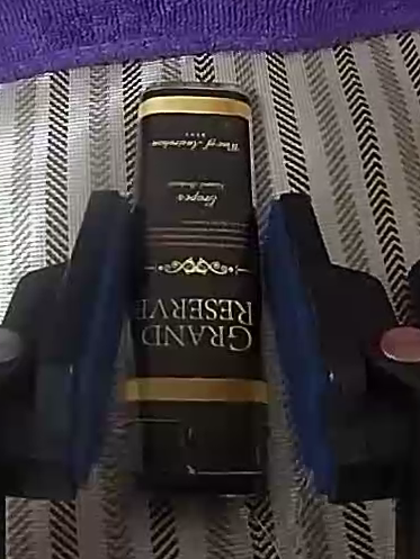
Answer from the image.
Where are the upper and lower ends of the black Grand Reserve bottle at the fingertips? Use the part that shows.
198,85 and 193,493
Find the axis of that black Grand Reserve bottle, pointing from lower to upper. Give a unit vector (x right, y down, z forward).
[0.00, -0.97, 0.23]
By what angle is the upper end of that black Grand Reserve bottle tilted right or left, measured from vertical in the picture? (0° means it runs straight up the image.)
Right by 1°
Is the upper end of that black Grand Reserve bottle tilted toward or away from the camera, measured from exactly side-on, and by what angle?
Away by 14°
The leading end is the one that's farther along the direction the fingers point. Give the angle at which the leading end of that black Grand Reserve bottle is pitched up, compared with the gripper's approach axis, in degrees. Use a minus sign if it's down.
41
